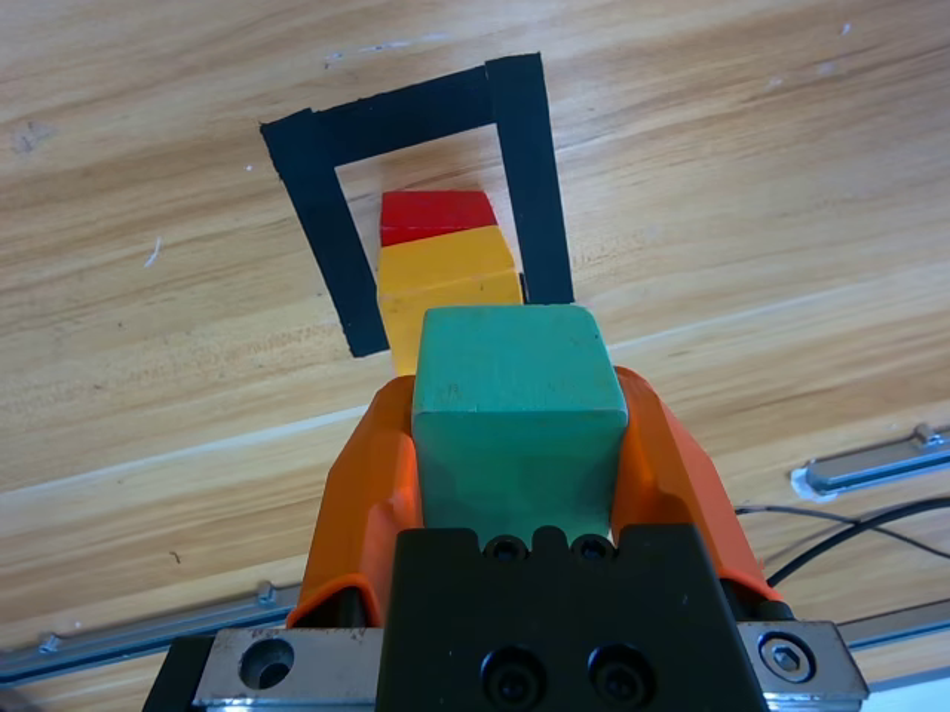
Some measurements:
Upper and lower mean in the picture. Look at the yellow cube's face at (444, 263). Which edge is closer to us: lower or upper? lower
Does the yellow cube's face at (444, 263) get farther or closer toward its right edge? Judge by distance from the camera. closer
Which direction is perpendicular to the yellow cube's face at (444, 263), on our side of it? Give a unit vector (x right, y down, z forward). [-0.16, -0.81, -0.57]
